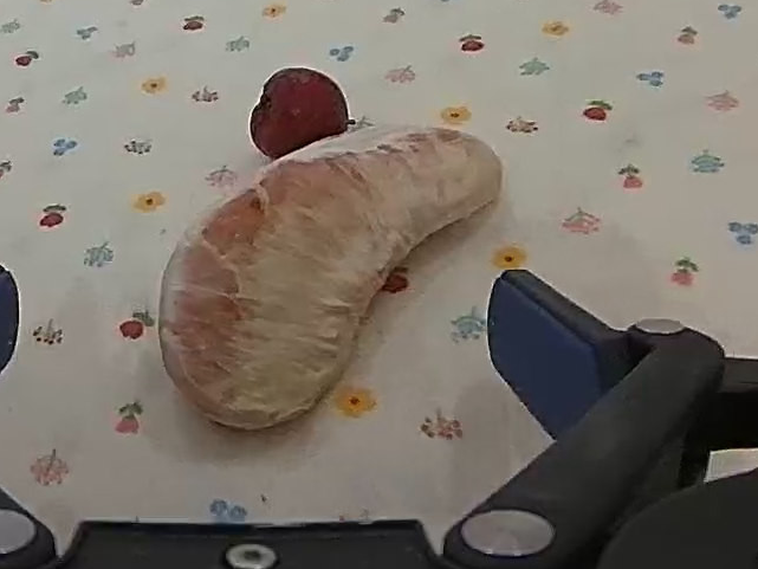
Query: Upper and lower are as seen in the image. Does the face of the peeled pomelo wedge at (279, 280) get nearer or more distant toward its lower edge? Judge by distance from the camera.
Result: nearer
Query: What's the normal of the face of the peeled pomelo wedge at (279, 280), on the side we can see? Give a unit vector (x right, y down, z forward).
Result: (0.16, -0.40, -0.90)
